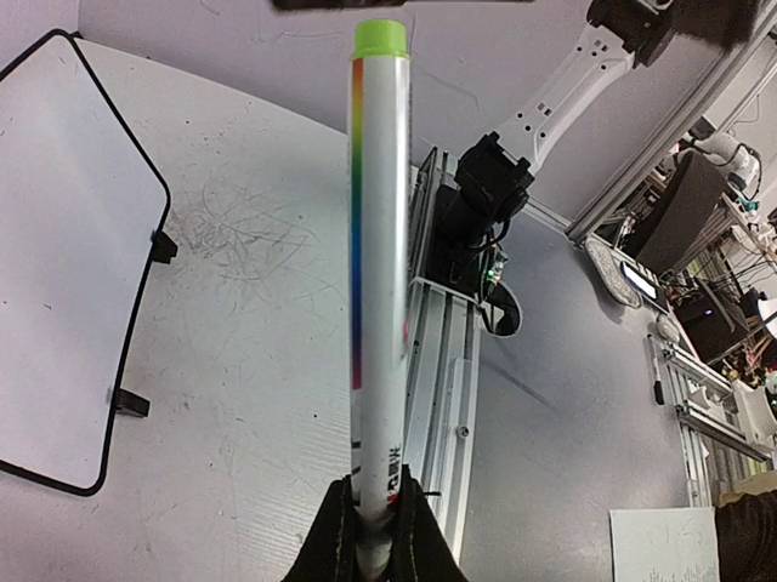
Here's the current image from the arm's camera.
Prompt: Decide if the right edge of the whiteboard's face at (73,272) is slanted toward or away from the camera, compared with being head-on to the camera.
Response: away

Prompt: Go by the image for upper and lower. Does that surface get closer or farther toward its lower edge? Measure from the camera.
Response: closer

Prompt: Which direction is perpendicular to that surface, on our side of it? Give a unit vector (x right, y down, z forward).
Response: (0.98, -0.17, -0.09)

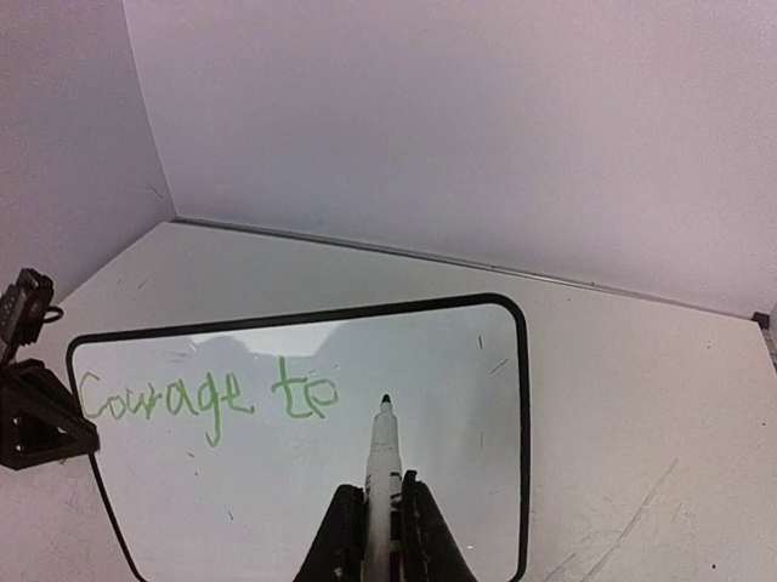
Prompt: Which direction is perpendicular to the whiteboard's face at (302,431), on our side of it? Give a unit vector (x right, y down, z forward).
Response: (0.01, 0.07, -1.00)

